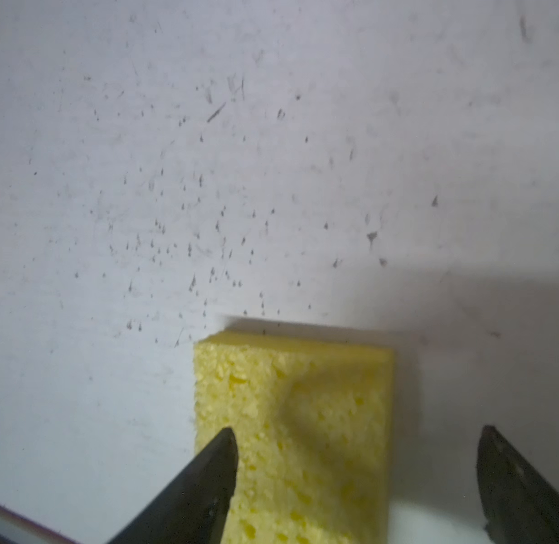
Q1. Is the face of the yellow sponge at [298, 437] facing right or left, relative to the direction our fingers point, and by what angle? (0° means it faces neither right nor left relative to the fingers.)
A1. 18° left.

